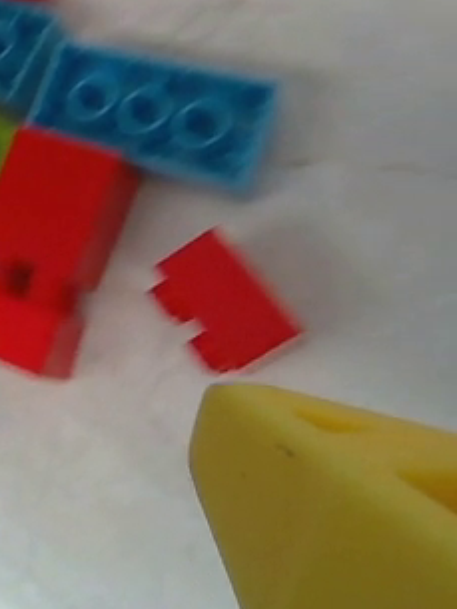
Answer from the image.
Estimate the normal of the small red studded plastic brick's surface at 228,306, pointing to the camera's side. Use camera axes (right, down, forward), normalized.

x=-0.13, y=-0.08, z=-0.99

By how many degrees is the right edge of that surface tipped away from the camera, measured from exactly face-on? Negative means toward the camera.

-8

